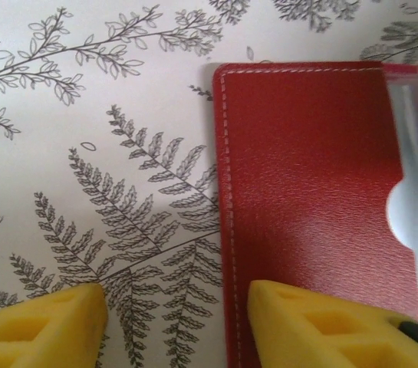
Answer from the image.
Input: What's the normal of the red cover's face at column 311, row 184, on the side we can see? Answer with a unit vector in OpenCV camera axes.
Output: x=0.13, y=-0.10, z=-0.99
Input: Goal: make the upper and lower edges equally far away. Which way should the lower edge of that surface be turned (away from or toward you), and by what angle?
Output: turn it 6 degrees away from me
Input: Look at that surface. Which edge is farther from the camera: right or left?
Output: right
